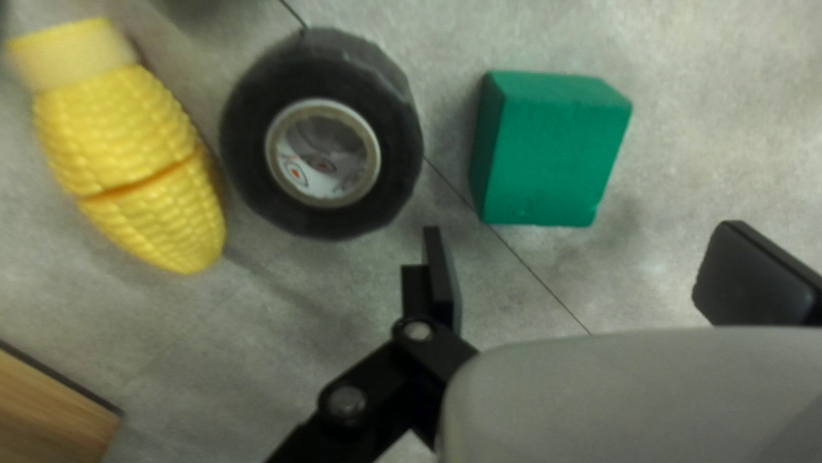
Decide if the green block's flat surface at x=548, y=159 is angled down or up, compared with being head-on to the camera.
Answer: down
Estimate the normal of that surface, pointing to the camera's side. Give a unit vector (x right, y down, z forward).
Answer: [0.04, 0.57, -0.82]
